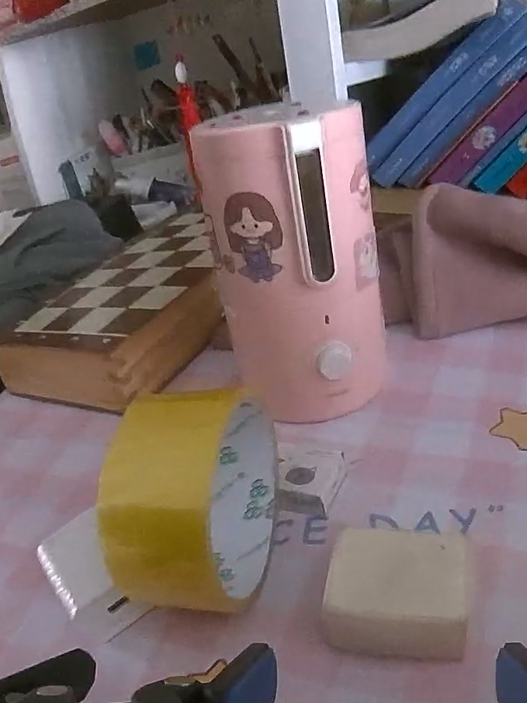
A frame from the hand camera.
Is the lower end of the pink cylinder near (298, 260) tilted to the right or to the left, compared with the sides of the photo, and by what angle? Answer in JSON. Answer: {"direction": "right", "degrees": 8}
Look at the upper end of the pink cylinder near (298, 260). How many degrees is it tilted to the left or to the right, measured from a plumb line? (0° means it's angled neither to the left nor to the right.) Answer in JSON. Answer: {"direction": "right", "degrees": 1}
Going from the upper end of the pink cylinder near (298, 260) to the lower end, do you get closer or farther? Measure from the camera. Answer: Farther.
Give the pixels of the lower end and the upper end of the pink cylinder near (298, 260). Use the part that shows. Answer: (322, 419) and (277, 103)
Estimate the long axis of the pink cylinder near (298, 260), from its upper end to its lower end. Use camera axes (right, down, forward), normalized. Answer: [0.18, 0.85, 0.49]
